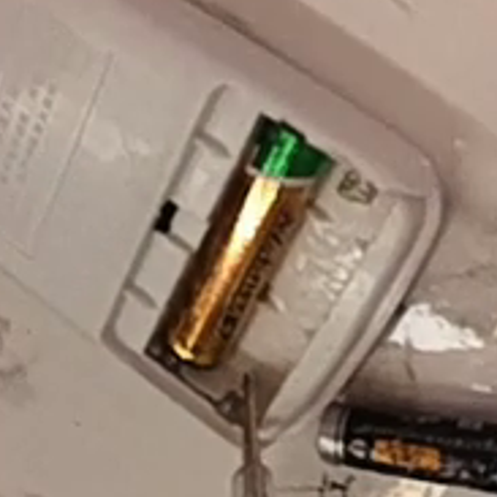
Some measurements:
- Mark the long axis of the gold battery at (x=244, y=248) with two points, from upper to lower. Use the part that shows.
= (x=303, y=133) and (x=185, y=363)
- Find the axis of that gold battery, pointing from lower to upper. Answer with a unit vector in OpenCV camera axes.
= x=0.40, y=-0.78, z=-0.49
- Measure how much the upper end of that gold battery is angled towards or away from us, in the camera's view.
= 30 degrees towards
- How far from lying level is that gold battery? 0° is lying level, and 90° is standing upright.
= 2 degrees
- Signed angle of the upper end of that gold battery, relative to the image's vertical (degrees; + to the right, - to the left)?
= 27
